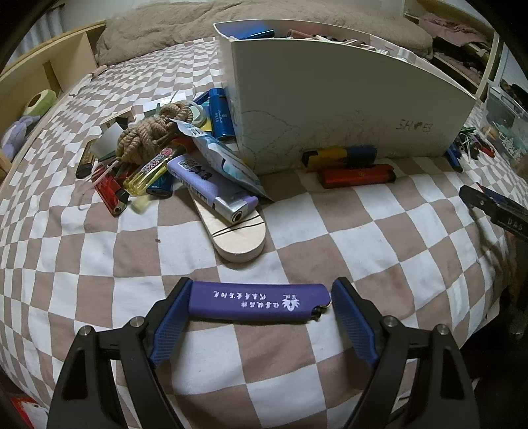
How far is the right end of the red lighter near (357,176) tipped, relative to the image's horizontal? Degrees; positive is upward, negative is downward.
7
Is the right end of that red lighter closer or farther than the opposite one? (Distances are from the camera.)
Farther
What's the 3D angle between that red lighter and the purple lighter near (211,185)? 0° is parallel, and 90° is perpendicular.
56 degrees
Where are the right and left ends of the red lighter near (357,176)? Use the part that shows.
(395,172) and (319,181)
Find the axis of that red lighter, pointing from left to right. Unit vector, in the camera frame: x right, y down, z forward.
[0.98, -0.19, 0.10]
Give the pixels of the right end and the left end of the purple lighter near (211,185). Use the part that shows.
(248,216) and (173,154)
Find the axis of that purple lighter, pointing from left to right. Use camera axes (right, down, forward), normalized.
[0.73, 0.57, -0.38]
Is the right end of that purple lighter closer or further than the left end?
Closer
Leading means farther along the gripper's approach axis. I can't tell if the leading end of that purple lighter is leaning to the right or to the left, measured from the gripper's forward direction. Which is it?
Left
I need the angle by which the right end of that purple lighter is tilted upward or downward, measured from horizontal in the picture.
39 degrees down
